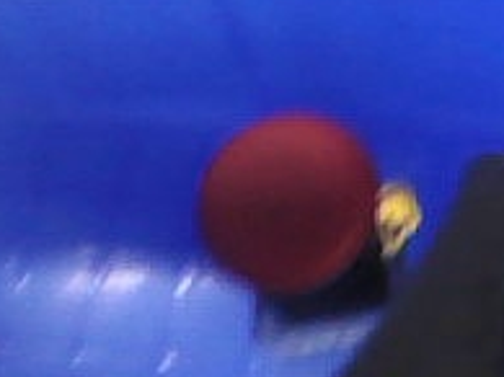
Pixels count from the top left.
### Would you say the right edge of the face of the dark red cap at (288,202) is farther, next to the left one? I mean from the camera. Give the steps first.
Normal (right, down, forward): (-0.20, -0.26, -0.94)
Result: no

